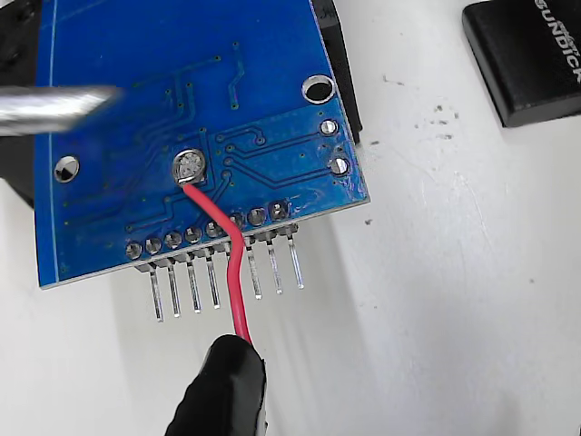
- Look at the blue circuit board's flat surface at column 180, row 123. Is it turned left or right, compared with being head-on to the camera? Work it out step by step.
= Normal (right, down, forward): x=-0.19, y=-0.35, z=-0.92
Result: Left
